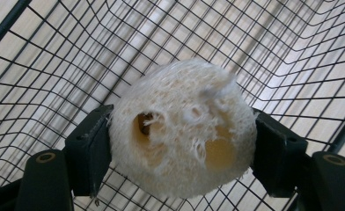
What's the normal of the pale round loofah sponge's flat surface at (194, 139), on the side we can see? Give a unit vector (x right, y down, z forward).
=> x=0.10, y=0.15, z=-0.98
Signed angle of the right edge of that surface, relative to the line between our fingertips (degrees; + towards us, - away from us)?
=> -2
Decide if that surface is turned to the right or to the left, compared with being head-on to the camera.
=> Right
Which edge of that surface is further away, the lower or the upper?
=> Lower
